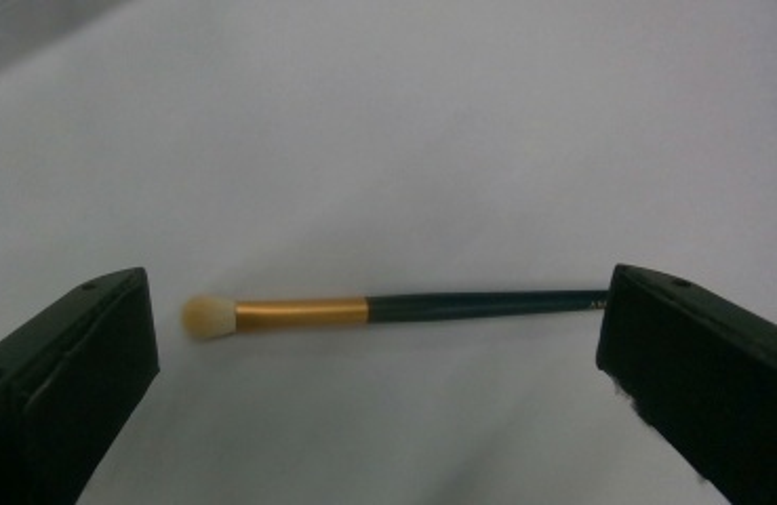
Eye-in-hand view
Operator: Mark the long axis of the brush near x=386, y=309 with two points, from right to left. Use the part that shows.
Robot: x=608, y=299 and x=184, y=318
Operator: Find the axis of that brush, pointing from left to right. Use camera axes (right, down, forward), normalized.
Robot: [0.96, -0.02, 0.29]
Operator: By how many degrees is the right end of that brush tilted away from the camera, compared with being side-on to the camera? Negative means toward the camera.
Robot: 19
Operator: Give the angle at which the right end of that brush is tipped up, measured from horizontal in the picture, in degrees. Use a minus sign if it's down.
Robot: 3
